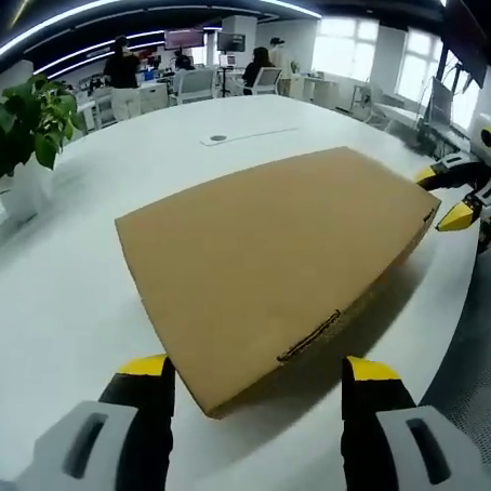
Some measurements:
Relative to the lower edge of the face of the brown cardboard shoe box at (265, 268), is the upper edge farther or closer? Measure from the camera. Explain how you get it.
Normal (right, down, forward): (0.00, -0.70, -0.72)
Result: farther
